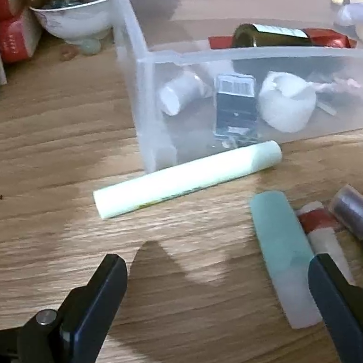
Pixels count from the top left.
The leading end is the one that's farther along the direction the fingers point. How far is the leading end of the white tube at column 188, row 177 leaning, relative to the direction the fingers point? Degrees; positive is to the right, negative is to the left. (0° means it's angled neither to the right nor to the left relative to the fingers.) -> 67
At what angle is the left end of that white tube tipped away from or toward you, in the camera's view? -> 16° toward
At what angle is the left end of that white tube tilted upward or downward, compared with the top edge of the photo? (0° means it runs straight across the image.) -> 17° down
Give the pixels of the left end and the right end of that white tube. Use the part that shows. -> column 96, row 206 and column 280, row 150
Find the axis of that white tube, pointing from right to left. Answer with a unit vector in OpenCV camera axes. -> [-0.93, 0.28, -0.22]
